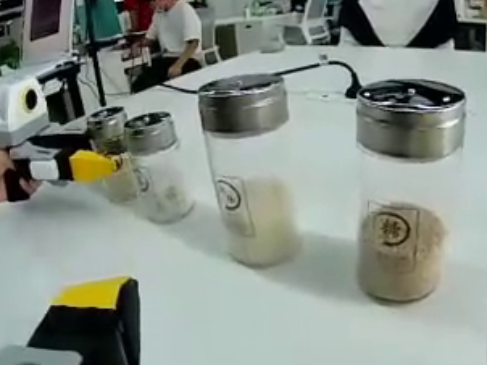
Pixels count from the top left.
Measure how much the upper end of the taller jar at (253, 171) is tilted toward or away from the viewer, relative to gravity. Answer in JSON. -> {"direction": "away", "degrees": 1}
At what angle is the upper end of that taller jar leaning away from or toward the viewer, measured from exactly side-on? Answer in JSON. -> {"direction": "toward", "degrees": 28}
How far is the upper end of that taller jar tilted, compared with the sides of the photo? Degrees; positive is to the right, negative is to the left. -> -7
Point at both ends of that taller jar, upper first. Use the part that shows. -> (243, 75) and (266, 266)
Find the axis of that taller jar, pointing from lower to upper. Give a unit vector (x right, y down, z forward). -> [-0.12, -0.88, -0.46]
